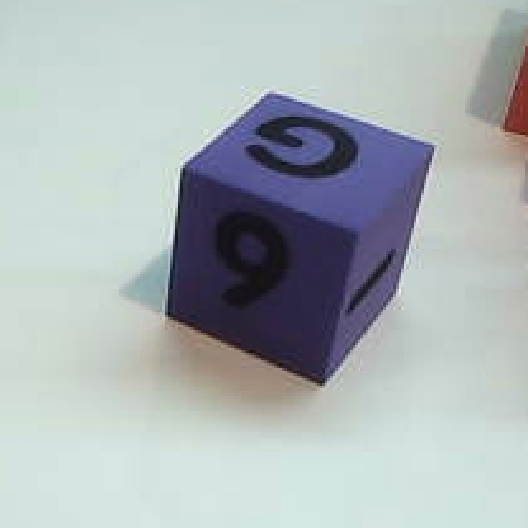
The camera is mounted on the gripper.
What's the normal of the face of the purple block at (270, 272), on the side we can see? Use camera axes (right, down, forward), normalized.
(-0.43, 0.47, -0.77)
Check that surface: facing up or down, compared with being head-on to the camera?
down
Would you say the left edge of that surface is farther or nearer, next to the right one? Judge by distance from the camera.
farther
